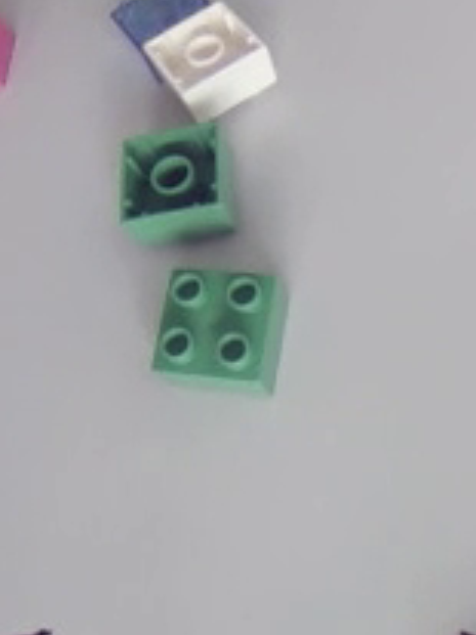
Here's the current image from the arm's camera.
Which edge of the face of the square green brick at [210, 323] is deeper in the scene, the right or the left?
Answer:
The left edge
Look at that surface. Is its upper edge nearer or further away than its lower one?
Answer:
Further away
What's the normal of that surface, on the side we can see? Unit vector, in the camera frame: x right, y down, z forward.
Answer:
(-0.23, -0.33, -0.92)
